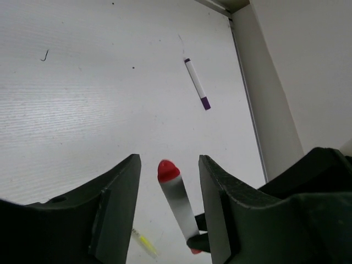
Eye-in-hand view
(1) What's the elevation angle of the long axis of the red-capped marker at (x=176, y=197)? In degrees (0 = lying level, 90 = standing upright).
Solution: 25°
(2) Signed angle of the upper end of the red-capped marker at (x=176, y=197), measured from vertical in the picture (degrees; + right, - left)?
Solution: -22
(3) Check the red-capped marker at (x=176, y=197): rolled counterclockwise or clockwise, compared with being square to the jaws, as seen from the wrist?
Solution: Counterclockwise
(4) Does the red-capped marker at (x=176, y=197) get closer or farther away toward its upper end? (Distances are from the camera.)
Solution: Closer
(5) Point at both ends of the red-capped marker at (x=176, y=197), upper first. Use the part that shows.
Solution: (x=161, y=160) and (x=193, y=237)
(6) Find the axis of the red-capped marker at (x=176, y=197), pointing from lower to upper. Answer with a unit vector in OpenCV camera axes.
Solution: [-0.22, -0.73, -0.64]
